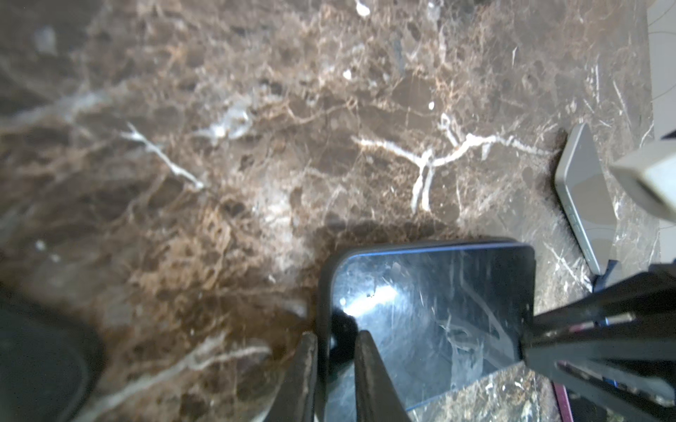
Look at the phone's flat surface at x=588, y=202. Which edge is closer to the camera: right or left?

the left edge

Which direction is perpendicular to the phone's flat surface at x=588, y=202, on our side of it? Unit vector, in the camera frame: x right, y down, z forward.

x=0.51, y=0.04, z=-0.86

